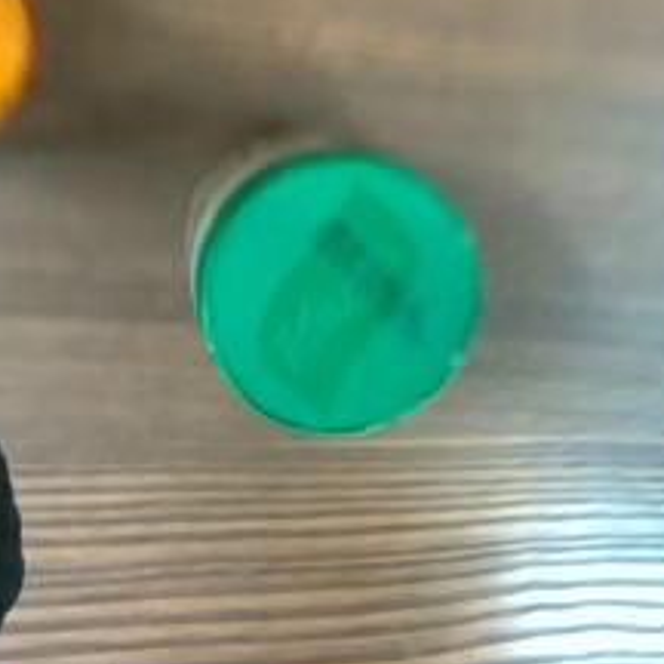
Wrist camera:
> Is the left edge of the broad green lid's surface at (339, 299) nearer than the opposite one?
yes
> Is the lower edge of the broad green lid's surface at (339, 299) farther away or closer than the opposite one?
farther away
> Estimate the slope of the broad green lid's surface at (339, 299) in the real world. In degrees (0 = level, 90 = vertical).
2 degrees
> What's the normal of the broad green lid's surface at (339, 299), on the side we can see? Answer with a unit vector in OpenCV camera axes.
(0.14, 0.28, -0.95)
